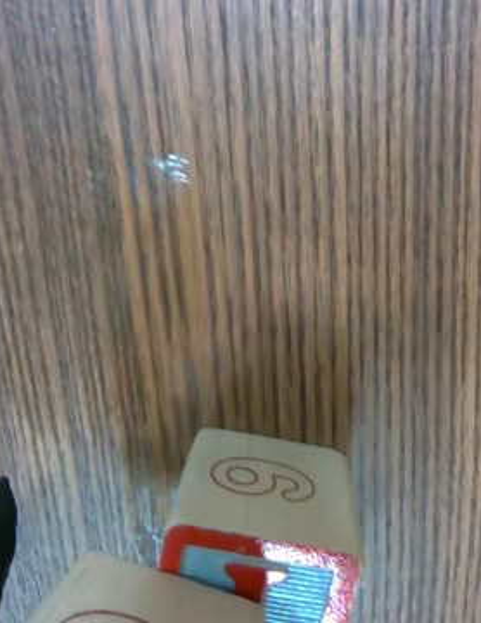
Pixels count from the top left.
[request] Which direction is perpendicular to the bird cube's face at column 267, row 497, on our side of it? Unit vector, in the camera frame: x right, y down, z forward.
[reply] (0.15, -0.94, -0.30)
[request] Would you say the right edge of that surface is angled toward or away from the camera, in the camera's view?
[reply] away from the camera
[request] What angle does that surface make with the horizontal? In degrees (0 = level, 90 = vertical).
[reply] 90°
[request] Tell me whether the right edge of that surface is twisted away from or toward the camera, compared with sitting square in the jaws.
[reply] away from the camera
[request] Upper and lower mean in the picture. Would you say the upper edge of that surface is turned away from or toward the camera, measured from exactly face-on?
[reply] away from the camera
